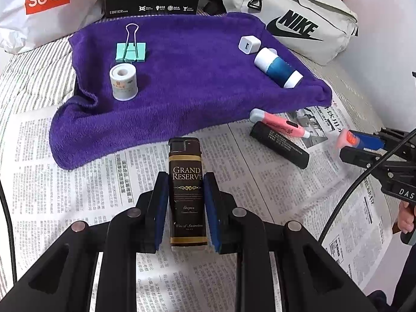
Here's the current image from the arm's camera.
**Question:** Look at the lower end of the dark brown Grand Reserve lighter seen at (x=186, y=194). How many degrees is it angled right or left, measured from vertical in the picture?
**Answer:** 2° right

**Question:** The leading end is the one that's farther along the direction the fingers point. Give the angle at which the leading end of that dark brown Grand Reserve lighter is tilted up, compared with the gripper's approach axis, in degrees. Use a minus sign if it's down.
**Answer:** 44

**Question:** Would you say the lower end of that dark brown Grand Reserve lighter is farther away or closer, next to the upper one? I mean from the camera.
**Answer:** closer

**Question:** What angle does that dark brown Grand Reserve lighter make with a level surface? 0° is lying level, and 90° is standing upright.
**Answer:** 4°

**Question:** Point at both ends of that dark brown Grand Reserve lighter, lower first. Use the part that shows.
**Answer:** (x=188, y=250) and (x=184, y=137)

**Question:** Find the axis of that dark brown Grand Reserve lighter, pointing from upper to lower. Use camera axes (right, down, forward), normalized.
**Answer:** (0.08, 0.92, -0.37)

